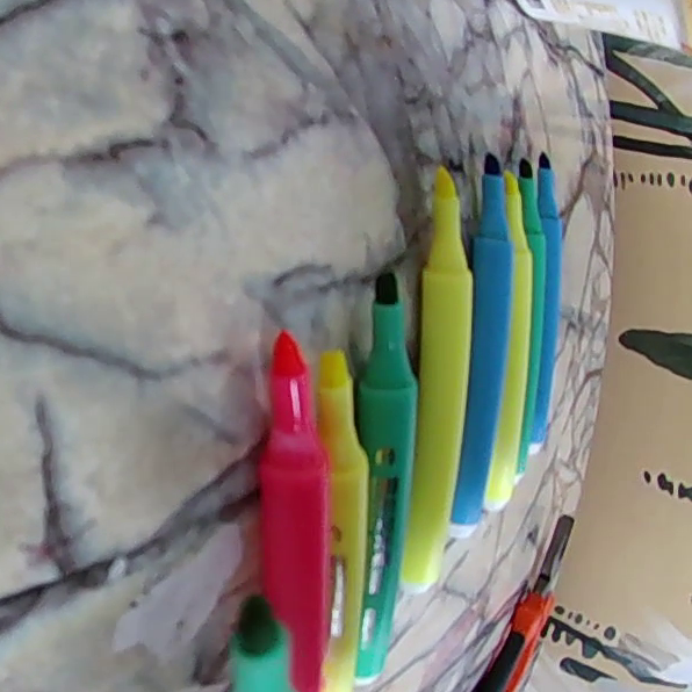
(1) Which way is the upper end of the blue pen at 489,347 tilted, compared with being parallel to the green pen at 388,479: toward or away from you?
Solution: away
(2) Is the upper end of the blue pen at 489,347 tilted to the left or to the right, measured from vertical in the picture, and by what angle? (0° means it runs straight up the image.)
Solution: right by 5 degrees
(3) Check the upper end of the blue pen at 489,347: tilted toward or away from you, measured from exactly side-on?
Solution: toward
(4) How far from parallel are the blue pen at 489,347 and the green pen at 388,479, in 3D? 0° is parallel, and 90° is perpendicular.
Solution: 12 degrees
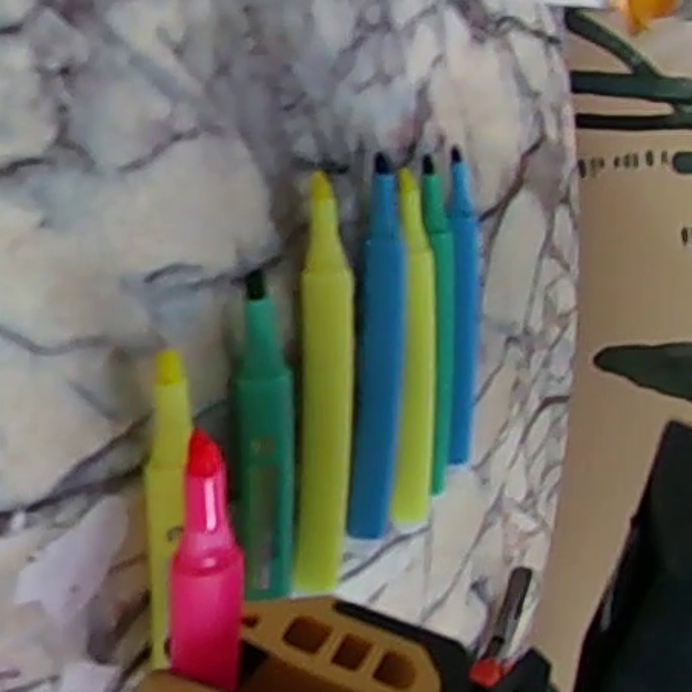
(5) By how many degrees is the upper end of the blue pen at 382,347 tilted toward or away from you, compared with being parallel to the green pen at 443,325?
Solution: away by 4 degrees
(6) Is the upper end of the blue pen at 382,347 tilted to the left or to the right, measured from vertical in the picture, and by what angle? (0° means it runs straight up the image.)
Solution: right by 2 degrees
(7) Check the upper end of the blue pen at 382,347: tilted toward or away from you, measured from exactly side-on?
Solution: toward
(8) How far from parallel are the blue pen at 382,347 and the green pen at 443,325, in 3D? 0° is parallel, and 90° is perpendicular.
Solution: 6 degrees
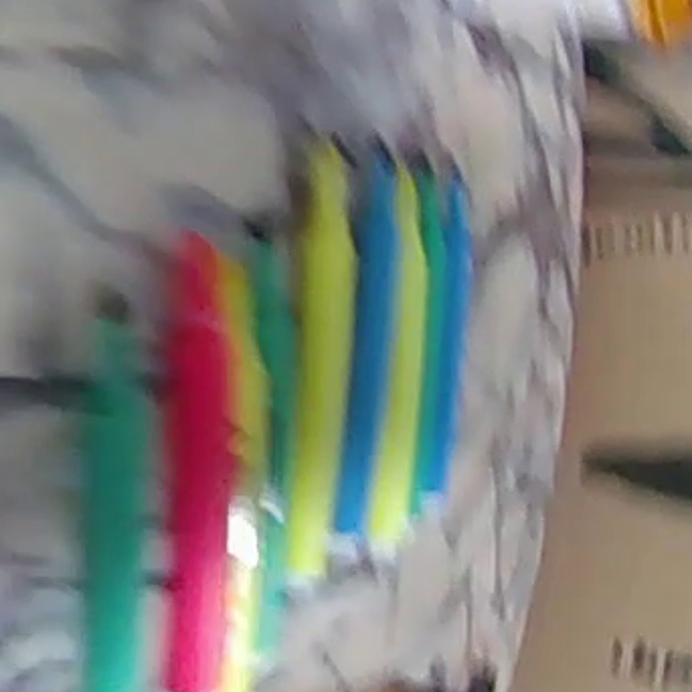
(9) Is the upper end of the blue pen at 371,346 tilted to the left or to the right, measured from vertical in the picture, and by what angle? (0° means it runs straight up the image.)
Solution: right by 5 degrees
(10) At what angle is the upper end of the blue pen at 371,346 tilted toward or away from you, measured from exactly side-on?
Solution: 0 degrees
